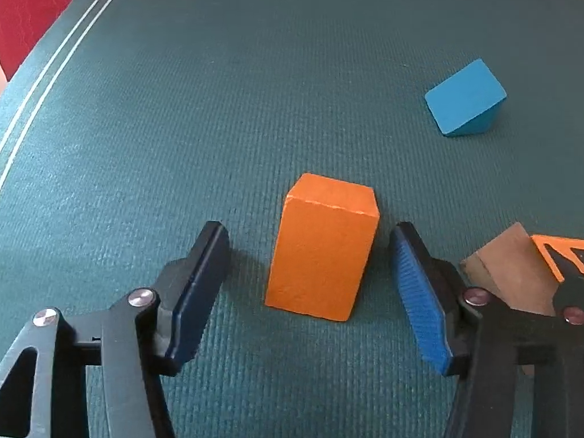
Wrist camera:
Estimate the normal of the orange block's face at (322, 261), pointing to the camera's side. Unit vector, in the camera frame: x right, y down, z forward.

[-0.17, 0.34, -0.93]

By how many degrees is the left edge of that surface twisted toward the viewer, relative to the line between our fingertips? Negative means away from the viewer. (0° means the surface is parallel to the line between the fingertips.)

-7

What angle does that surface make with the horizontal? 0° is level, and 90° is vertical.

47°.

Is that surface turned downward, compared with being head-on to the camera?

Yes.

